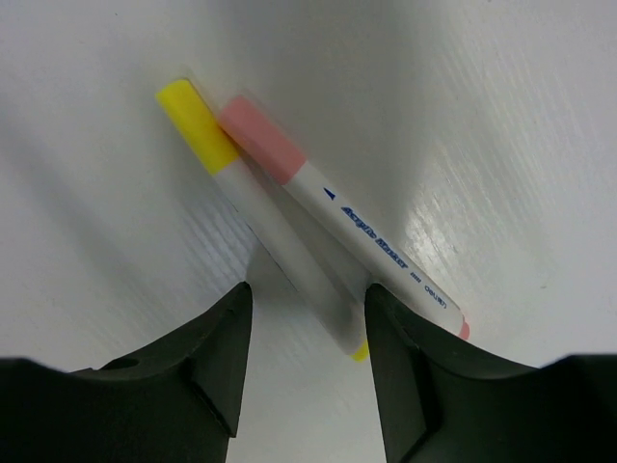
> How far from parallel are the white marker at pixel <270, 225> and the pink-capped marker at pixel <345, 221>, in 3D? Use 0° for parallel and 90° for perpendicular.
12 degrees
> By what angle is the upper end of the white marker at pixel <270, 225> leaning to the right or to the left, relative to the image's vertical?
37 degrees left
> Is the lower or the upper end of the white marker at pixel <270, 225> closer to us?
upper
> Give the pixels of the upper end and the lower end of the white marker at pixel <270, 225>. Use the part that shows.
<166, 86> and <368, 355>
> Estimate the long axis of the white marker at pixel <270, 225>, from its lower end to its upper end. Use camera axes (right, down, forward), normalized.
(-0.56, -0.78, -0.28)
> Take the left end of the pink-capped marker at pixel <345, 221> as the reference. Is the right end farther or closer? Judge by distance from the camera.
farther
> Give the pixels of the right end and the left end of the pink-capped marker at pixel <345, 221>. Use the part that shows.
<467, 338> and <225, 107>
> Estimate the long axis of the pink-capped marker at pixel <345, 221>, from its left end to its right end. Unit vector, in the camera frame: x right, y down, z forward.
(0.72, 0.66, 0.22)
